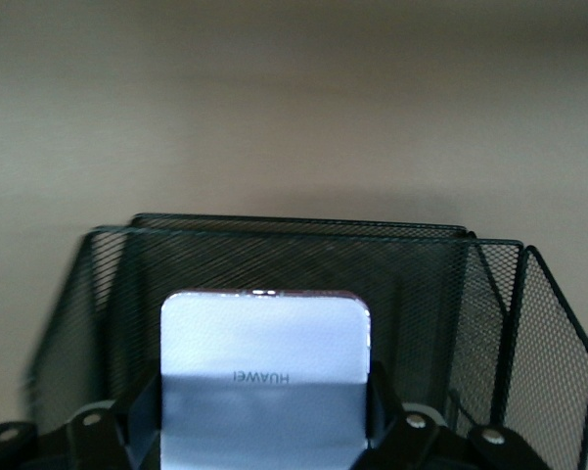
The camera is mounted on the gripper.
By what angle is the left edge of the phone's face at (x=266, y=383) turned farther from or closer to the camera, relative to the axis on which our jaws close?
farther from the camera by 1 degree

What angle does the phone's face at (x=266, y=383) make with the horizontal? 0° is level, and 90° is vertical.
11 degrees

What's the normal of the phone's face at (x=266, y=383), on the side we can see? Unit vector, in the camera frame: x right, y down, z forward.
(-0.01, -0.01, -1.00)

